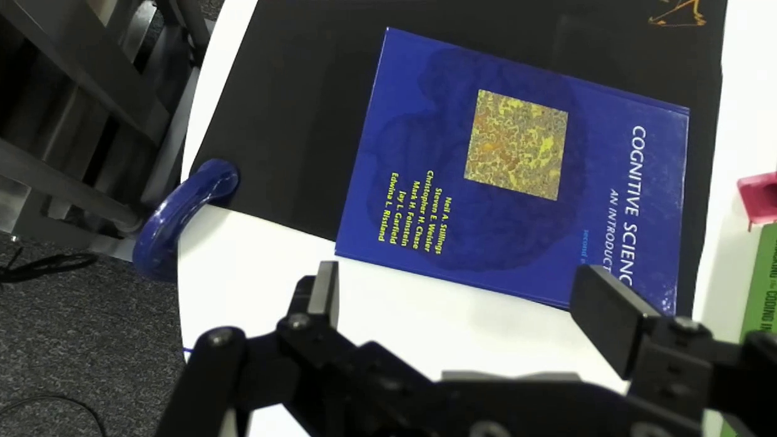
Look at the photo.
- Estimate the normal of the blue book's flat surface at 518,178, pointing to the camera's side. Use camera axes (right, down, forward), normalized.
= [0.15, -0.20, -0.97]
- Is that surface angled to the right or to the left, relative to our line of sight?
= right
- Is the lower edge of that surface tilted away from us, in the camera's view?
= no
